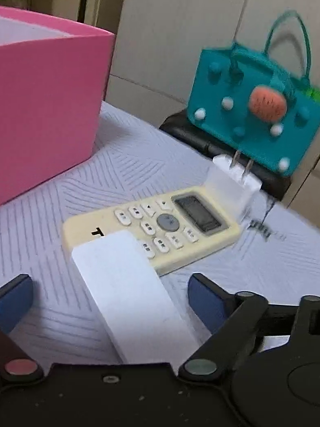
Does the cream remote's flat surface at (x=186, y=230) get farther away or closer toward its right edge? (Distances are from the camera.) Farther away.
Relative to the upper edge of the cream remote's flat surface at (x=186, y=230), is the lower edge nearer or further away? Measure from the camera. Nearer.
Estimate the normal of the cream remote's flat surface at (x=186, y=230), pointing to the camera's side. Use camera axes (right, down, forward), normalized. [0.31, -0.70, -0.65]
